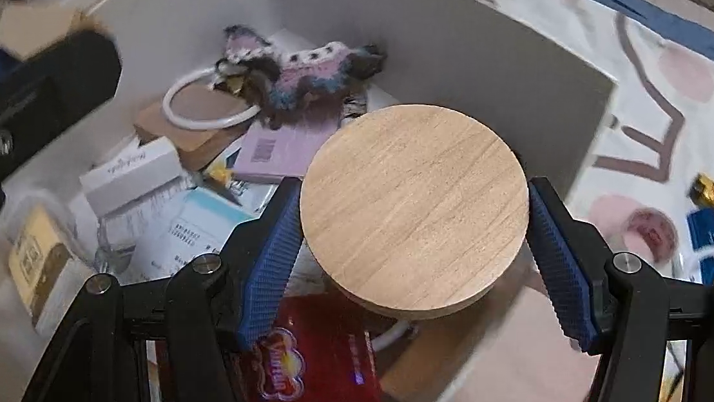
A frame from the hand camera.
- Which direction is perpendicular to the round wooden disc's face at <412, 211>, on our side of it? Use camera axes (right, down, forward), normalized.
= x=-0.12, y=-0.44, z=-0.89
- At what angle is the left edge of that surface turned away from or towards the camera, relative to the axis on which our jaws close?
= 0°
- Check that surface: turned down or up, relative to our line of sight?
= up
